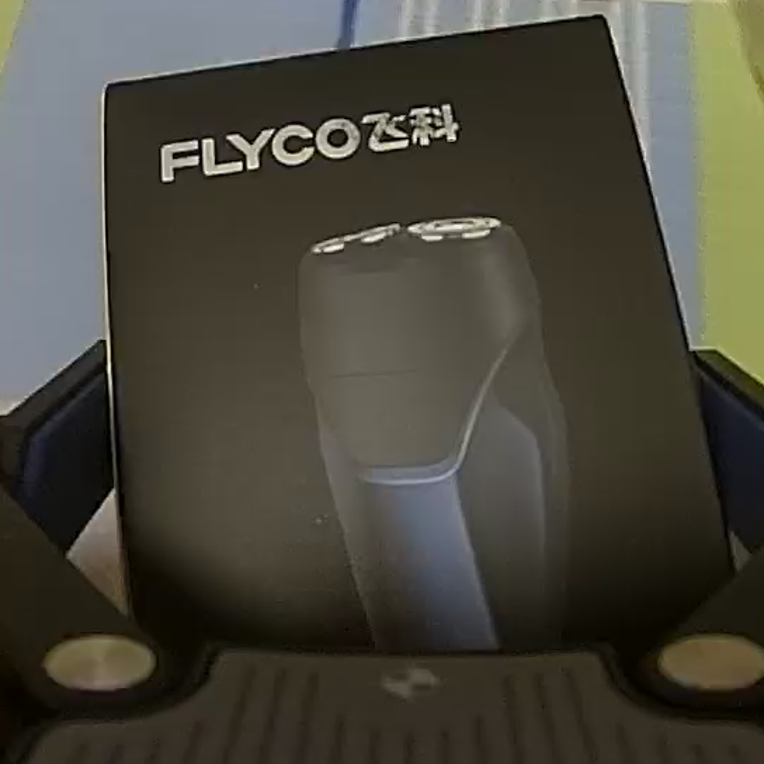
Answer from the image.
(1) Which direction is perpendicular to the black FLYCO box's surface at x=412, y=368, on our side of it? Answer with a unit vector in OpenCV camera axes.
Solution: (-0.06, -0.21, -0.98)
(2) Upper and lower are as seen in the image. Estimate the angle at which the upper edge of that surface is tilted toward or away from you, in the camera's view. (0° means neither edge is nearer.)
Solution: 13 deg away.
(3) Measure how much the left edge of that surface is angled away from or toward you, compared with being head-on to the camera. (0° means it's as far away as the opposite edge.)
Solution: 2 deg away.
